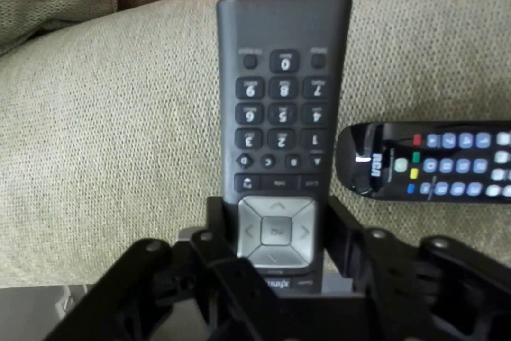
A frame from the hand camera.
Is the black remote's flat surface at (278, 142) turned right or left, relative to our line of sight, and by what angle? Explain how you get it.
Normal (right, down, forward): x=0.02, y=0.28, z=-0.96
Result: 5 degrees right

